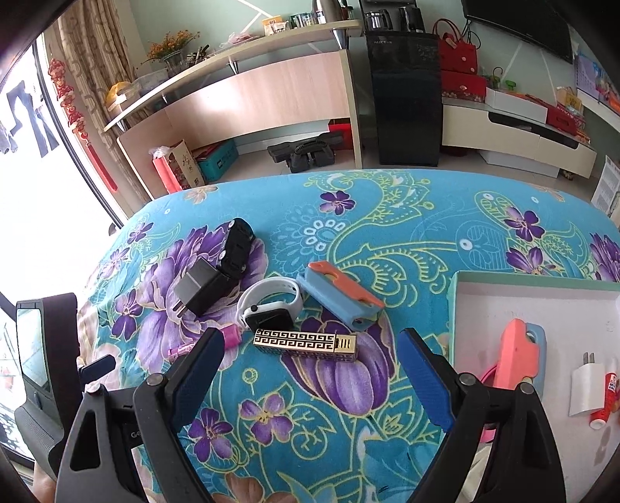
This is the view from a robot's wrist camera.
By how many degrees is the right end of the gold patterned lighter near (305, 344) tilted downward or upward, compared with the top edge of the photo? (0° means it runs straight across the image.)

Down by 6°

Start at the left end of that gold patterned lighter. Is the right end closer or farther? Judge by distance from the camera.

Closer

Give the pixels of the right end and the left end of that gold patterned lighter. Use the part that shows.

(358, 348) and (253, 337)

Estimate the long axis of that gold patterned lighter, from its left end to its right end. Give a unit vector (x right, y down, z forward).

x=0.97, y=0.01, z=-0.23

